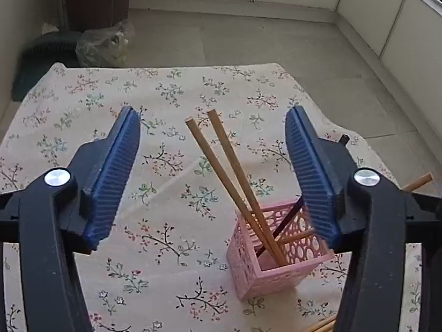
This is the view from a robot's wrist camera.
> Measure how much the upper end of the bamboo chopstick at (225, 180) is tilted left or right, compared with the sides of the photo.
32 degrees left
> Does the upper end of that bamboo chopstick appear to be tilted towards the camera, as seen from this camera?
yes
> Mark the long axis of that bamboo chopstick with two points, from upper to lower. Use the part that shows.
(188, 118) and (263, 240)
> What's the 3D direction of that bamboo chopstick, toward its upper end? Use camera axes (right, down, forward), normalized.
x=-0.45, y=-0.78, z=-0.43
